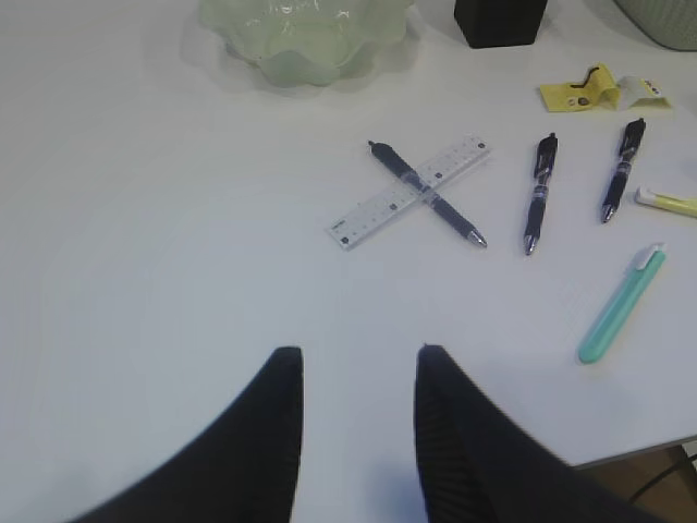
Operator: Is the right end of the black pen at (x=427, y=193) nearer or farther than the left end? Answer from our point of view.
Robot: Nearer.
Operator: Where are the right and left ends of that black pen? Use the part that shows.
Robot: (x=485, y=247) and (x=370, y=140)
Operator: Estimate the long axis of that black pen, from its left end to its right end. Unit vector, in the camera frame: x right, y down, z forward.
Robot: x=0.59, y=0.67, z=-0.46
